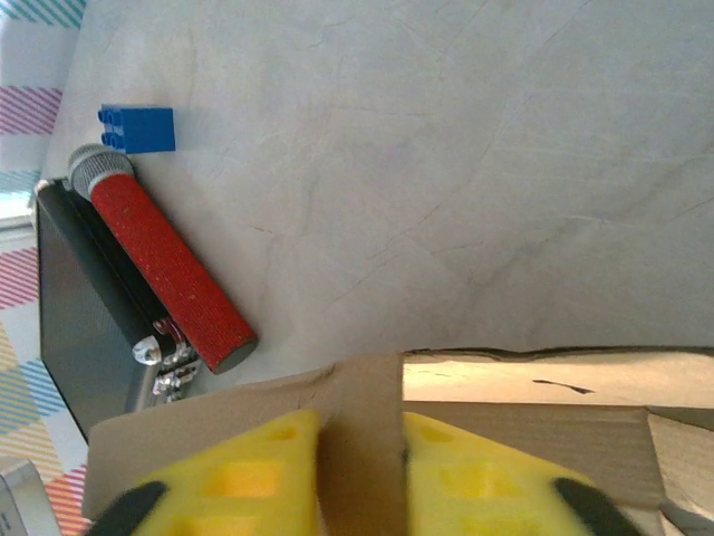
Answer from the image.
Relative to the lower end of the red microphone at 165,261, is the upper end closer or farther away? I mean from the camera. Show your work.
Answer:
Ends: upper 81,147; lower 239,362
Axis, lower to upper (right, down, forward): x=-0.64, y=-0.72, z=0.26
Result: farther away
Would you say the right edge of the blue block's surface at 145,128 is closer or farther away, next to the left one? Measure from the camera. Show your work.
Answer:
Normal (right, down, forward): x=0.78, y=0.32, z=-0.54
Result: farther away
